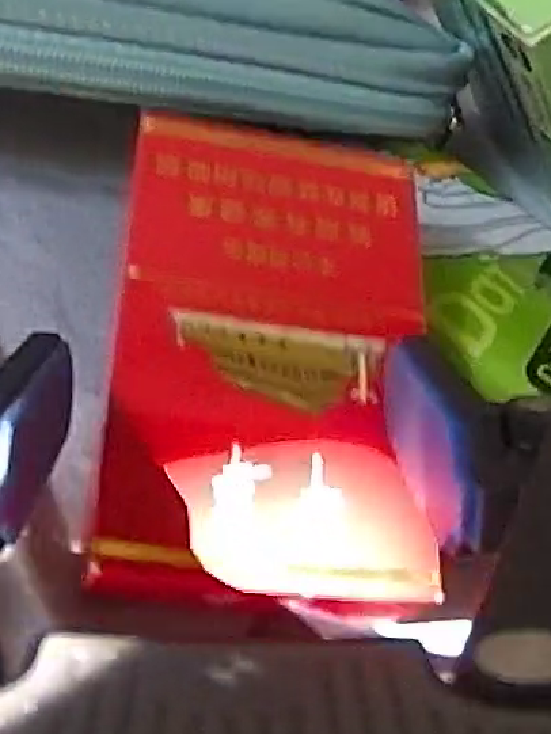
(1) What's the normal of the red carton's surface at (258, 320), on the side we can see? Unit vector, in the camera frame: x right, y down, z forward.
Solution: x=0.24, y=-0.53, z=-0.82
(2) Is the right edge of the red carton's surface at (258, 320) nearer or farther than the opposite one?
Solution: farther
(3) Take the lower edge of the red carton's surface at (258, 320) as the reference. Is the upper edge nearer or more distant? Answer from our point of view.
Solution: more distant
